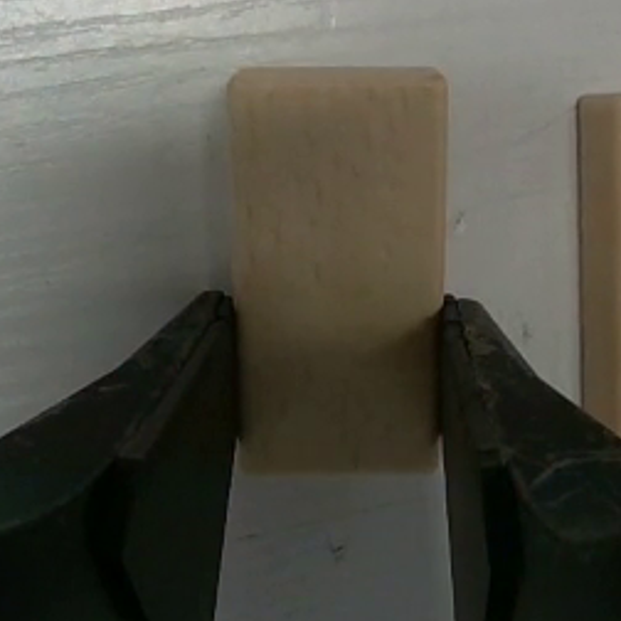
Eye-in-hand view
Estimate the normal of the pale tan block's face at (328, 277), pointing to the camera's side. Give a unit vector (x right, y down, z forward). (-0.03, 0.35, -0.94)
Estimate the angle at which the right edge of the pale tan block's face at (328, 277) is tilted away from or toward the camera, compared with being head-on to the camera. toward the camera by 1 degree
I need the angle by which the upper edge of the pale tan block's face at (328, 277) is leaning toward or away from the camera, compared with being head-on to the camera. toward the camera by 19 degrees
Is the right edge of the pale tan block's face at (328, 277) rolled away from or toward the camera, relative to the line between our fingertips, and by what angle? away from the camera by 3 degrees
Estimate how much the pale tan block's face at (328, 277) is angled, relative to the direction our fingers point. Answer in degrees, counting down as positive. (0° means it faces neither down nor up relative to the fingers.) -36
